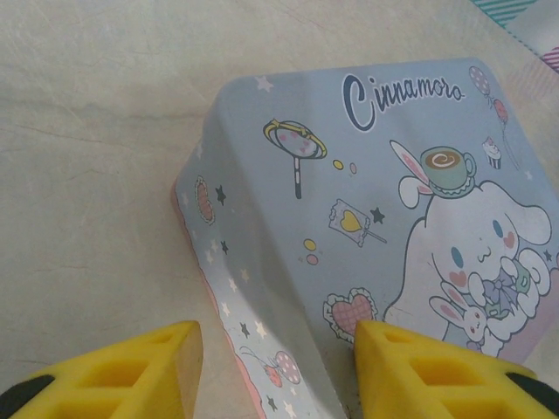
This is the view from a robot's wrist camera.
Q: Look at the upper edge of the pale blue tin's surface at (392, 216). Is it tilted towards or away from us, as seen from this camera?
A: away
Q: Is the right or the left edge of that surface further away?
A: right
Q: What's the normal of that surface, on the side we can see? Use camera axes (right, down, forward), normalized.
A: (0.47, -0.29, -0.83)
